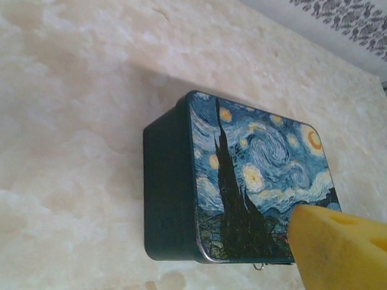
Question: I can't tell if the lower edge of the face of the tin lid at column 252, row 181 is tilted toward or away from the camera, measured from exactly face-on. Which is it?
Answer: Toward

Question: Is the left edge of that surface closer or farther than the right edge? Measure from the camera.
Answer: Closer

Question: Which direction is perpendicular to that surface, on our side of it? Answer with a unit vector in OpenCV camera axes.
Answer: (0.62, -0.31, -0.72)

